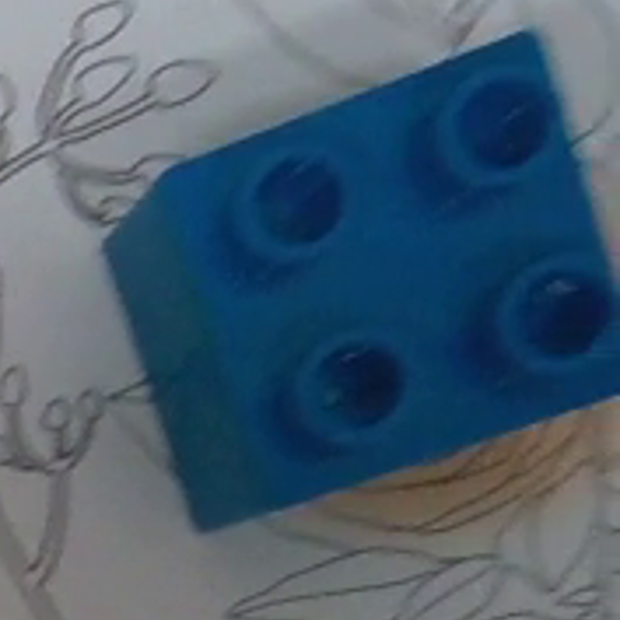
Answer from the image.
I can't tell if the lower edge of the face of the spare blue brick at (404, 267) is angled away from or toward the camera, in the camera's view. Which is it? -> Toward the camera
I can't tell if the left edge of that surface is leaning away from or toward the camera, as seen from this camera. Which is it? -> Toward the camera
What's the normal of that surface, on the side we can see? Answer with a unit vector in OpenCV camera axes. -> (0.26, -0.19, -0.95)
